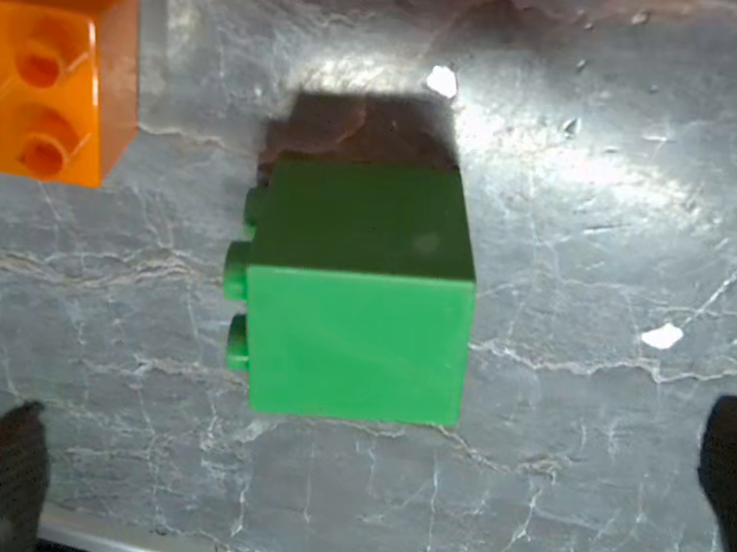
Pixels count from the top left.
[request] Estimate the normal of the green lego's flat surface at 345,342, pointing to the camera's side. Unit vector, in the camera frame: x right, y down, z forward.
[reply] x=-0.04, y=0.64, z=-0.77
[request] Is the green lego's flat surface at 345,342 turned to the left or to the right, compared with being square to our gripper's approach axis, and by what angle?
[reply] to the left by 3°
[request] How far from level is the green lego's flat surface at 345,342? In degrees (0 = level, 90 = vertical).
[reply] 1°
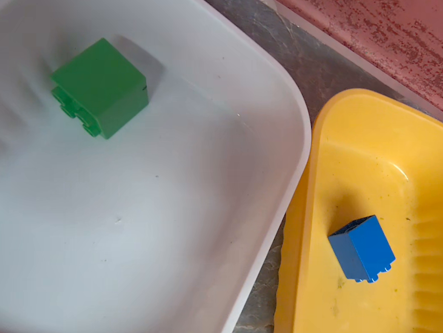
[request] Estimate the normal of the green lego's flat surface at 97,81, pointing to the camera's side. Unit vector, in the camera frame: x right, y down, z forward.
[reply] x=0.19, y=-0.28, z=-0.94
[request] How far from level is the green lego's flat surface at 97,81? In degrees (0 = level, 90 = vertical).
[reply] 1°
